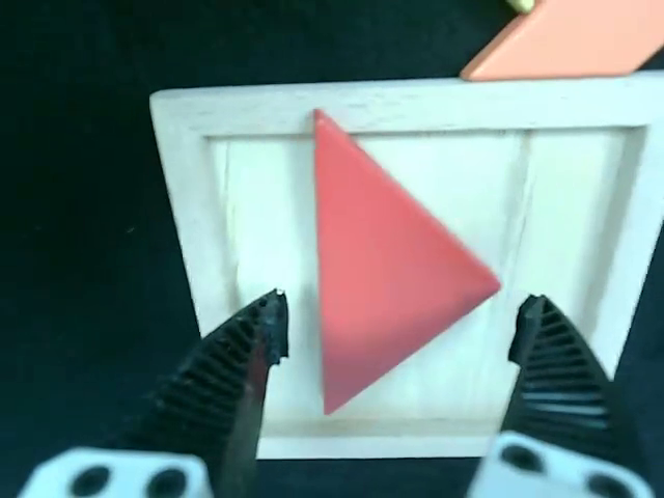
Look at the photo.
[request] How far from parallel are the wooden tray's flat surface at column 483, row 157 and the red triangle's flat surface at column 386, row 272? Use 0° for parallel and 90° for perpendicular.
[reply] 1 deg
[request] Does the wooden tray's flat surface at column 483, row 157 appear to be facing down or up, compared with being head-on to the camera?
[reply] down
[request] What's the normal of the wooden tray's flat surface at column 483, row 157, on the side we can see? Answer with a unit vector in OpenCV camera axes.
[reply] (0.05, 0.49, -0.87)
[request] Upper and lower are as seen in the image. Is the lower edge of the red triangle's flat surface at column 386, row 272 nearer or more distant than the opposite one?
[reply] more distant
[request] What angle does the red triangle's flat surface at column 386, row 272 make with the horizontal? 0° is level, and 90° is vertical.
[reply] 1 deg
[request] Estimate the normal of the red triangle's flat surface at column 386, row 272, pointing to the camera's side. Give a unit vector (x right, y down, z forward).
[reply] (0.04, 0.47, -0.88)
